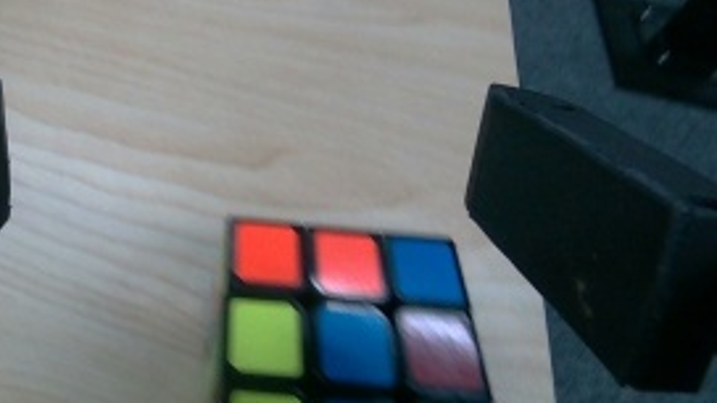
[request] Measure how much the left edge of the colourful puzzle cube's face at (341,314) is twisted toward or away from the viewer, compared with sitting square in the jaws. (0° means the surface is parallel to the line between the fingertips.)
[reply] 2° toward
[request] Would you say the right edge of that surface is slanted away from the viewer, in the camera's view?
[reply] yes
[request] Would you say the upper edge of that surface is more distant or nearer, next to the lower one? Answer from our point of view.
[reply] more distant
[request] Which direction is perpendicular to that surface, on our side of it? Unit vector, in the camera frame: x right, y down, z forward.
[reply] x=0.28, y=-0.49, z=-0.83
